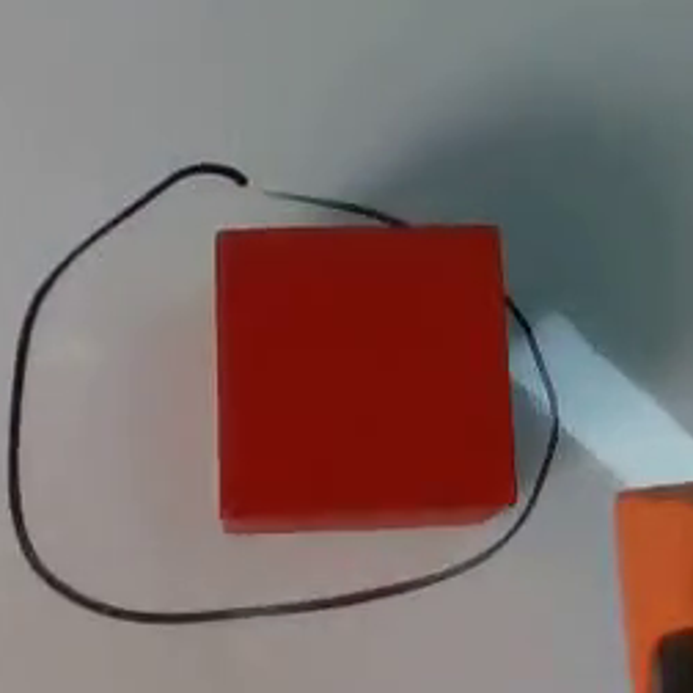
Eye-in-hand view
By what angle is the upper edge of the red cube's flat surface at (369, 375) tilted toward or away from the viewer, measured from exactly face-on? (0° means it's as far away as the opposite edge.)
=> Away by 8 degrees.
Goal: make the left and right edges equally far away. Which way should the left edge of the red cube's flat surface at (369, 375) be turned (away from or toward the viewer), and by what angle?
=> Turn it away from the viewer by 1 degree.
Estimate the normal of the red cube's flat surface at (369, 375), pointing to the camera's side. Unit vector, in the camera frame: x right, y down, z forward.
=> x=0.00, y=-0.16, z=-0.99
